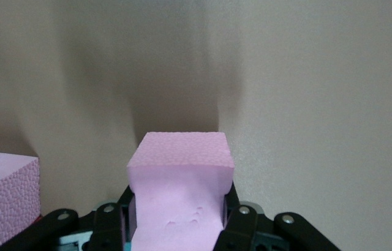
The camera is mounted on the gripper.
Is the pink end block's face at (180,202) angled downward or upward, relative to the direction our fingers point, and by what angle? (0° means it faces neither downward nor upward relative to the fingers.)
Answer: 9 degrees downward
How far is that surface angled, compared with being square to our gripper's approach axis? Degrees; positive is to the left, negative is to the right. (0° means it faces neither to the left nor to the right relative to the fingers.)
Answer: -2
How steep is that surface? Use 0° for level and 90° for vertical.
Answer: 5 degrees
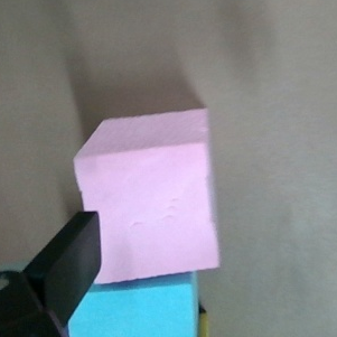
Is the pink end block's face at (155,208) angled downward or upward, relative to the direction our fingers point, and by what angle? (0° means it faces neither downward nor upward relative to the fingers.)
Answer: 2 degrees downward
